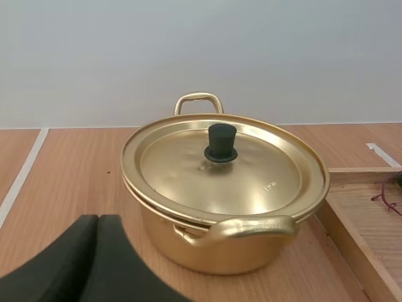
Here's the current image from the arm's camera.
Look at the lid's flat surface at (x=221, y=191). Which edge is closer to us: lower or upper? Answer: lower
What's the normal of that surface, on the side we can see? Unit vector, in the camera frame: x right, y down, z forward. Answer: (0.06, -0.84, -0.54)
